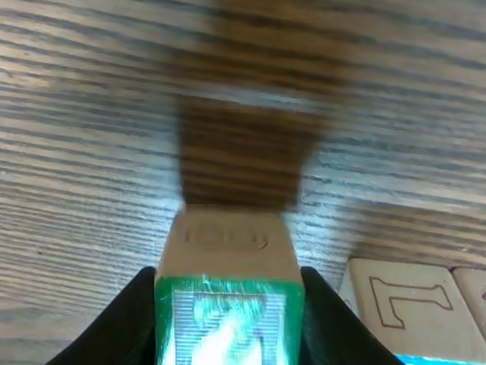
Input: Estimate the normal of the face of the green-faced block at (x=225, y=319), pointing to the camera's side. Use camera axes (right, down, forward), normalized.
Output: (0.04, 0.26, -0.96)
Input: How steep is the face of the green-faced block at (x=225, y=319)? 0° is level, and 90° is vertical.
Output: 21°
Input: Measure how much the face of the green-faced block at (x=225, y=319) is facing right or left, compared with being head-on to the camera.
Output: 0°
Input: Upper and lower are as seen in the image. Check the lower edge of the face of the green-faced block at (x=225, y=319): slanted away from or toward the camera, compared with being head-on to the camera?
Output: Away
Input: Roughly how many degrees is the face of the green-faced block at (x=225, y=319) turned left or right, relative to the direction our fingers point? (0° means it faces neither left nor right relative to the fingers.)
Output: Left by 1°
